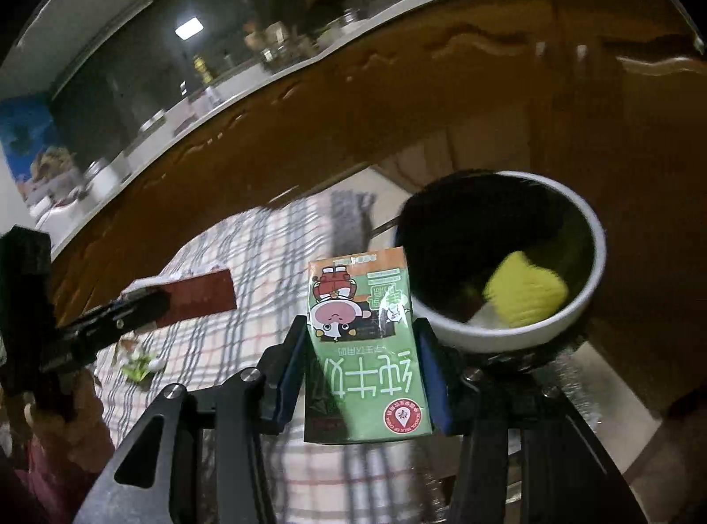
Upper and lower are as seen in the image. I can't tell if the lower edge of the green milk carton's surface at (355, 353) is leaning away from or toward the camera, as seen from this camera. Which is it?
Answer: Toward
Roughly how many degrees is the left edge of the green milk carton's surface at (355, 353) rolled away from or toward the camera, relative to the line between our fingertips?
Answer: 10 degrees away
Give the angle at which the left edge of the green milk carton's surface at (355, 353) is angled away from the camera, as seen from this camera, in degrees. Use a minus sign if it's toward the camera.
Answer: 10
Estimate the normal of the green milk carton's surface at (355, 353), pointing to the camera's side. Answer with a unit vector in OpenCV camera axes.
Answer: (-0.18, -0.50, -0.84)
